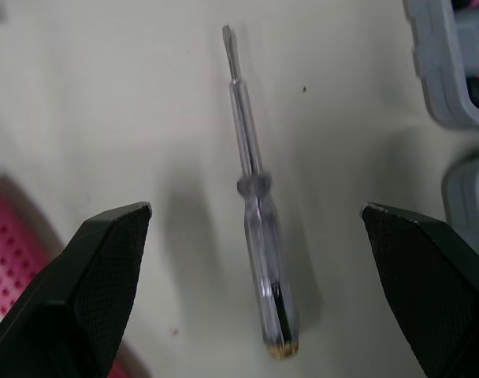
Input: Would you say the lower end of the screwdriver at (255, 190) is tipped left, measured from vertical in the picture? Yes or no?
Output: no
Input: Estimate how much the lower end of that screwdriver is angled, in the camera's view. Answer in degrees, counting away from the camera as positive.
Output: -1
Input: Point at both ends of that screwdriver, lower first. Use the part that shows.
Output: (284, 358) and (227, 25)
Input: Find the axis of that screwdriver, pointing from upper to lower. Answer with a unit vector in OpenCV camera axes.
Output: (0.17, 0.99, -0.02)
